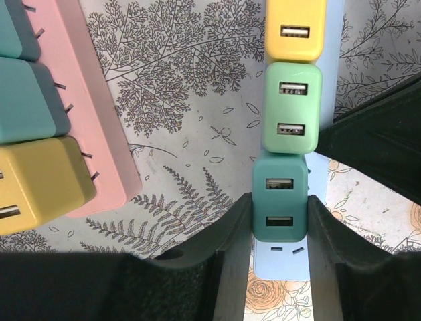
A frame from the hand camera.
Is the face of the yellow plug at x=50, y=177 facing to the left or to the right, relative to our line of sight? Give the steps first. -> Normal (right, down, forward): (0.93, -0.23, -0.28)
Result: To the right
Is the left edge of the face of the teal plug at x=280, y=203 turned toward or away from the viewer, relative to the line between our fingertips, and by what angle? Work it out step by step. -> Normal (right, down, forward): (-0.23, 0.17, -0.96)
Line between the fingertips: (0.97, 0.00, -0.25)
Result: Toward the viewer by 1 degree
